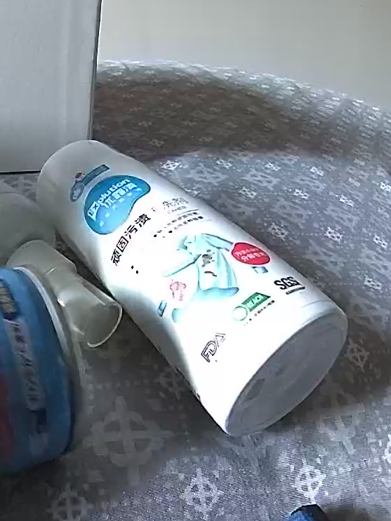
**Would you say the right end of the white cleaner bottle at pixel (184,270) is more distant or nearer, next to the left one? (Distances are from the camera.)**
Nearer.

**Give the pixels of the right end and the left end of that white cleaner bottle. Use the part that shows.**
(304,398) and (53,154)

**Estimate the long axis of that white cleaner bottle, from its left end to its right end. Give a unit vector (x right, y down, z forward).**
(0.58, 0.54, -0.61)

